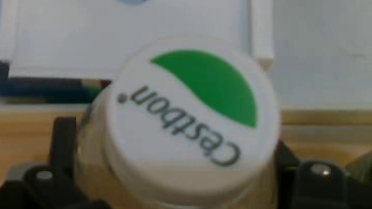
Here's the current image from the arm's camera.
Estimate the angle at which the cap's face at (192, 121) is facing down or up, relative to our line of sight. 25° up.
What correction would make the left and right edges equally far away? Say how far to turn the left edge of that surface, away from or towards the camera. Turn it 4° away from the camera.
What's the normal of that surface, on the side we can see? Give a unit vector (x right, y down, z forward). (0.05, -0.44, -0.90)
